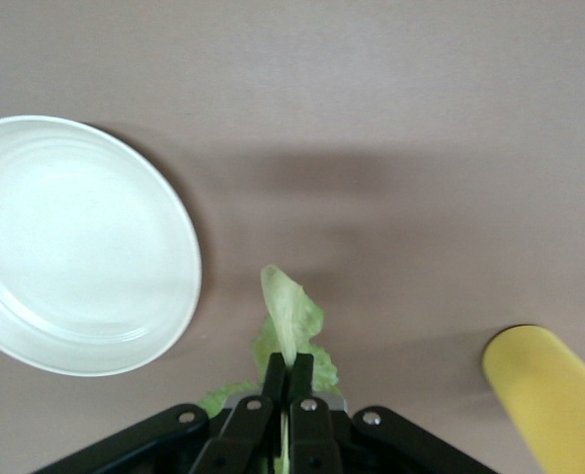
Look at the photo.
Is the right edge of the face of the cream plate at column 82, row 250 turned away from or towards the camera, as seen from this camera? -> towards the camera
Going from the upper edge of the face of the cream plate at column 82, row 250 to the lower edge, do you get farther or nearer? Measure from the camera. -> farther
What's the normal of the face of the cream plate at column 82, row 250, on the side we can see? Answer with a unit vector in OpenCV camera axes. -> (-0.09, 0.30, -0.95)
